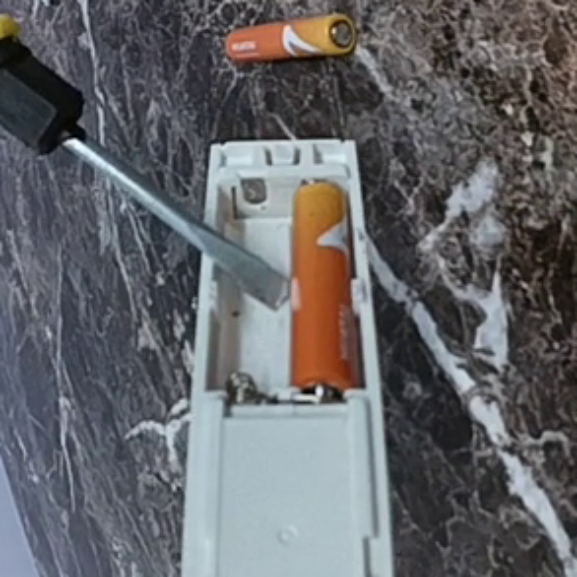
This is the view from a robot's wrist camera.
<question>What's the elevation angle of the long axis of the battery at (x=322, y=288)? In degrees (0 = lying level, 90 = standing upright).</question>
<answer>29 degrees.</answer>
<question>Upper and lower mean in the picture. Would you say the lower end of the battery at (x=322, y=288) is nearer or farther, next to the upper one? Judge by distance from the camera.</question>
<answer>Nearer.</answer>
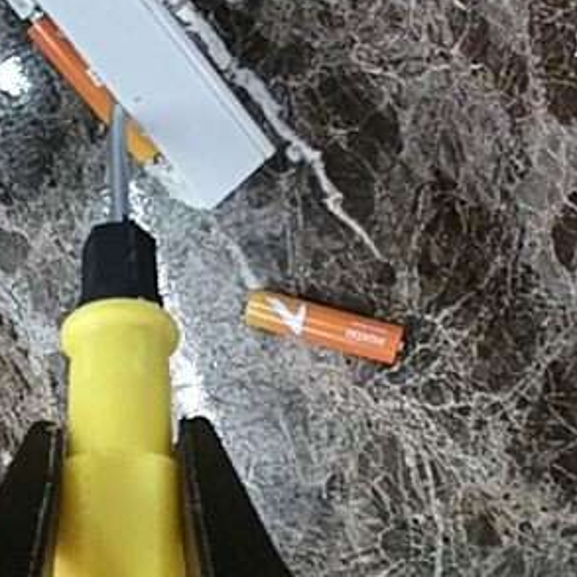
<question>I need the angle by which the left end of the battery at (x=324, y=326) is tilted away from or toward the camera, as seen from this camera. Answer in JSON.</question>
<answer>{"direction": "away", "degrees": 7}</answer>
